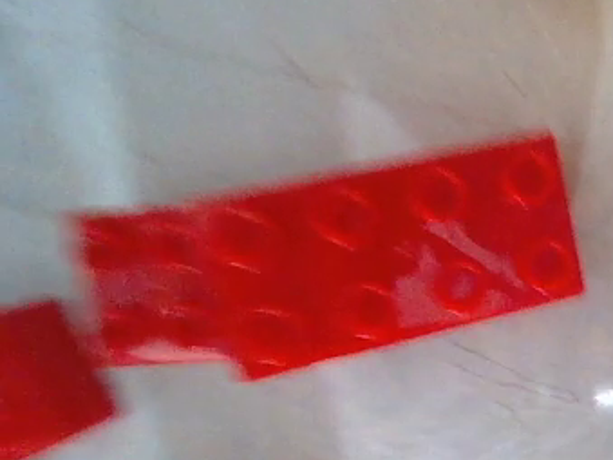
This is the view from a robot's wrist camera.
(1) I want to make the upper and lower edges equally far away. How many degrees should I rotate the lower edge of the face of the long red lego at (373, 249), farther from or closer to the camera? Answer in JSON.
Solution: {"turn": "closer", "degrees": 1}
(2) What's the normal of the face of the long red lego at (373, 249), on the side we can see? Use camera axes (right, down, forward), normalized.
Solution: x=-0.07, y=0.00, z=-1.00
